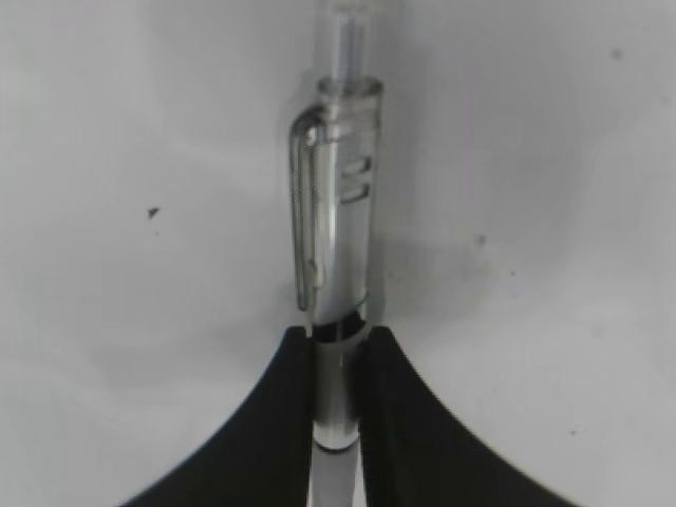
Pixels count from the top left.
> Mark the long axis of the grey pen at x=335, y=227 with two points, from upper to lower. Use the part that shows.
x=340, y=3 and x=331, y=450
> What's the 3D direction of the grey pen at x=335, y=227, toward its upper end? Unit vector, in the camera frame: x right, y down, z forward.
x=0.02, y=-0.89, z=-0.46
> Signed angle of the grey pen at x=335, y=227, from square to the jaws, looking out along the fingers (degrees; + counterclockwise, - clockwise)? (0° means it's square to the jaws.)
-1
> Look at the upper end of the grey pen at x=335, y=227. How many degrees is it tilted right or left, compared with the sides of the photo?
Right by 1 degree
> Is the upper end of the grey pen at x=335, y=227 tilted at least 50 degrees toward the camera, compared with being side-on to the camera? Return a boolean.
False
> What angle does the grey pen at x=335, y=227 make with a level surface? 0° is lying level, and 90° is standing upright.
10 degrees
